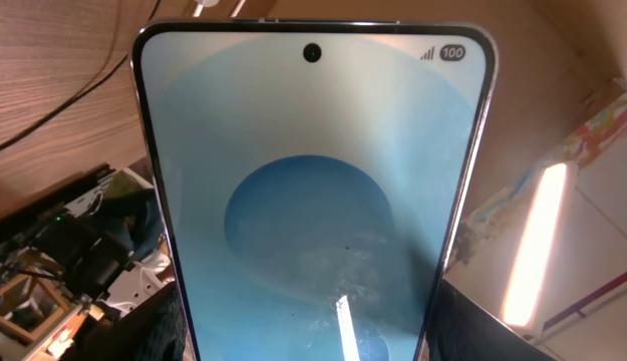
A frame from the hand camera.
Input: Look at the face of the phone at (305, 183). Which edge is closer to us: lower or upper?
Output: Upper.
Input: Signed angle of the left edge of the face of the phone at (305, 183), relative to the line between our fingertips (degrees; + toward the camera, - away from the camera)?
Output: 0
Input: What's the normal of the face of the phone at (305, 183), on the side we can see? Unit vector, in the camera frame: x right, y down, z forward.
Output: x=0.01, y=0.39, z=-0.92
